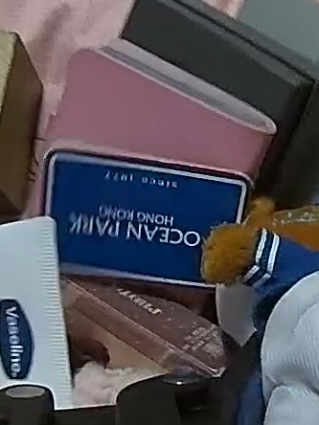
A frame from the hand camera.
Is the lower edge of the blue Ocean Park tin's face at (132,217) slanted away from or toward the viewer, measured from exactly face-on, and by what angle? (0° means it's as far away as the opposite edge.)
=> Away by 8 degrees
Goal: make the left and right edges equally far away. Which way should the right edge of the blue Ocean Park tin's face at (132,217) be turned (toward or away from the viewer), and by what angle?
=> Turn it toward the viewer by 3 degrees
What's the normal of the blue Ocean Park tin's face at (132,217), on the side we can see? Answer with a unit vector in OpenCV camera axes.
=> (0.08, 0.12, -0.99)
